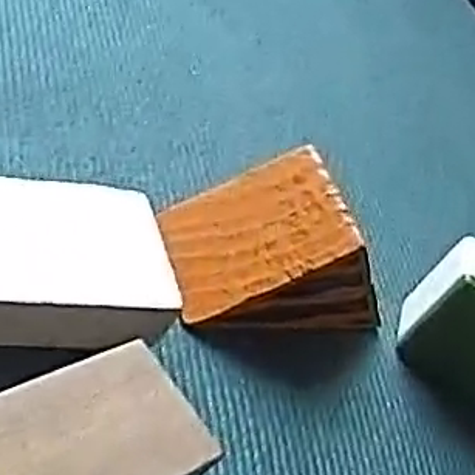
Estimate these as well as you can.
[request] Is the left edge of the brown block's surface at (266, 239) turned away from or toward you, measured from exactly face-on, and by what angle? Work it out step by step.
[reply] Normal (right, down, forward): [-0.20, -0.48, -0.85]
Result: Away by 11°.
